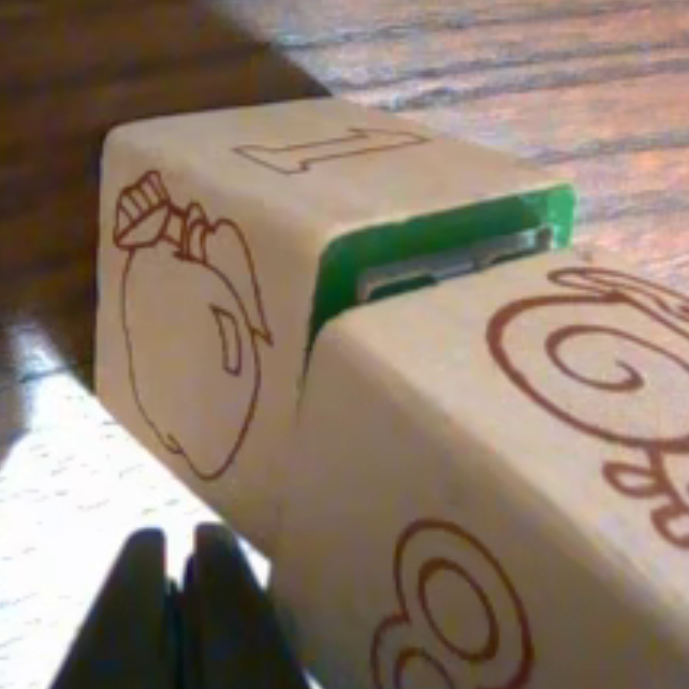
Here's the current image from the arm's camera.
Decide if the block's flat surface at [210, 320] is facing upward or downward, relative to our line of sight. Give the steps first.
Normal (right, down, forward): [-0.69, 0.22, -0.69]
Result: downward

